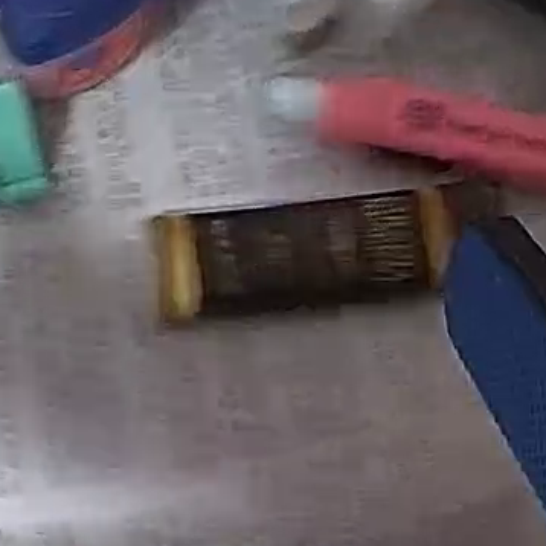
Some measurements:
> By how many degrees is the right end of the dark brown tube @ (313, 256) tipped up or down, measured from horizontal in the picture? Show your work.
Ends: right (472, 234); left (152, 273)
Result: 7 deg up
